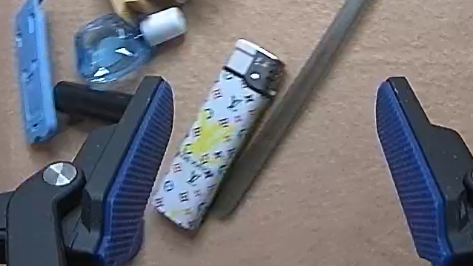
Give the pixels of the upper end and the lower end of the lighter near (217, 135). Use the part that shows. (264, 49) and (169, 220)
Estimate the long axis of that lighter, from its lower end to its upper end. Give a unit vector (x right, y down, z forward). (0.47, -0.88, -0.11)
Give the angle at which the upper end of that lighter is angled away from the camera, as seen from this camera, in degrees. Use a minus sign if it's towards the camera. -8
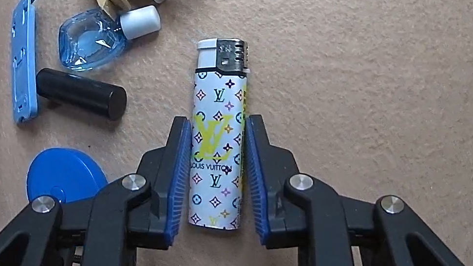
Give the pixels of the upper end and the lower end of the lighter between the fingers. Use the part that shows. (221, 38) and (214, 229)
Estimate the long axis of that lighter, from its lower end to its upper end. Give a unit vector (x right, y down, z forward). (0.03, -1.00, -0.01)
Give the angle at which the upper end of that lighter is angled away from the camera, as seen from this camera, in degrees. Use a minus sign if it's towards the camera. -1
